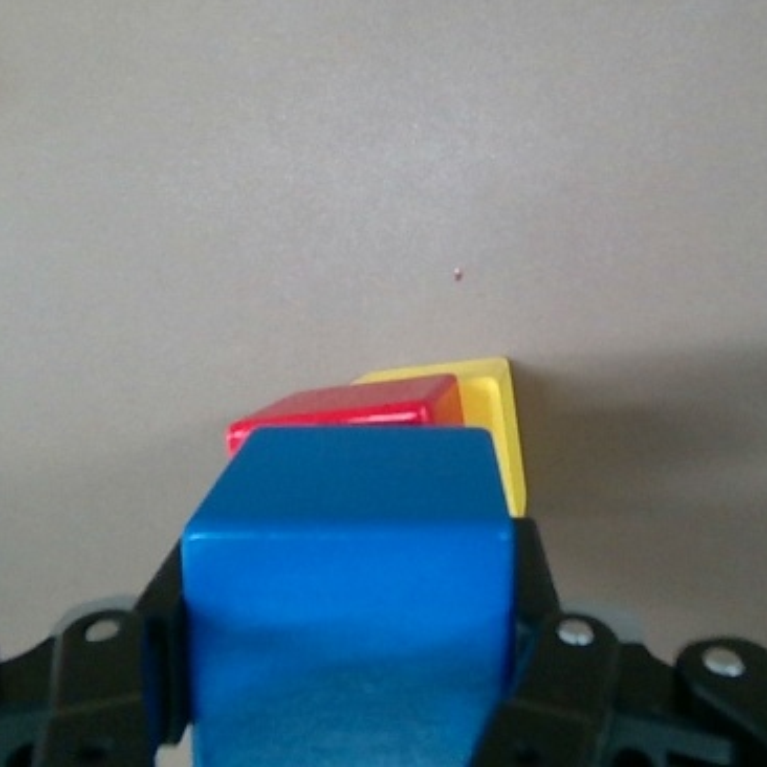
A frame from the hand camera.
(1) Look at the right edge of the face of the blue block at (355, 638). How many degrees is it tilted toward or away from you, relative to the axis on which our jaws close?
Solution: Toward by 2°
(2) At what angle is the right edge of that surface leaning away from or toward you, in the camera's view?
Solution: Toward by 6°
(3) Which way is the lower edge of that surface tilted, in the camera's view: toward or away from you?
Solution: Away
